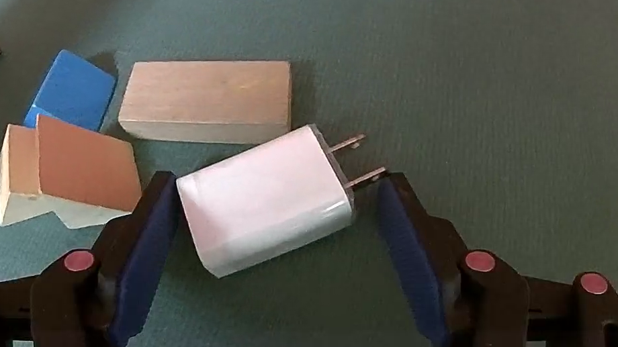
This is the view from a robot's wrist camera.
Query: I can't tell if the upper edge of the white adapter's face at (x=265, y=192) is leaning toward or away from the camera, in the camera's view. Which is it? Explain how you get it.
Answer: Normal (right, down, forward): (-0.05, -0.37, -0.93)
Result: away
